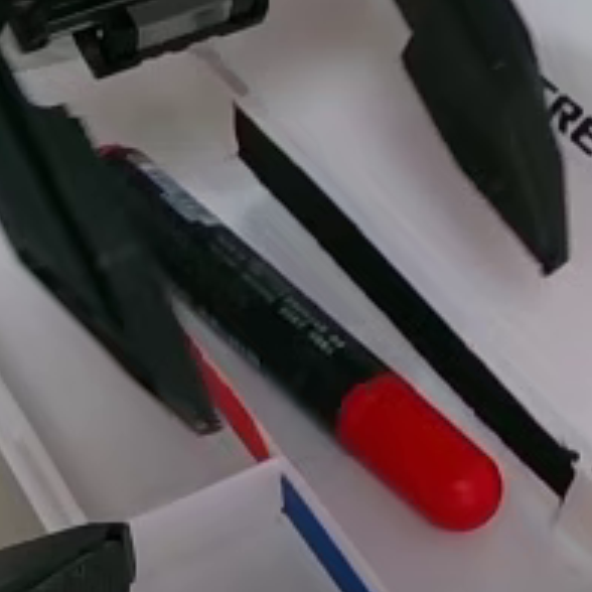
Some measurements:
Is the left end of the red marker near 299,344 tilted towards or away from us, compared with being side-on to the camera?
Away from us
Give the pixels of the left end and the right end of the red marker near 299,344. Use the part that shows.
98,158 and 488,520
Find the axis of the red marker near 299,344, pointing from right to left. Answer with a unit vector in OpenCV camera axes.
x=-0.62, y=-0.56, z=0.54
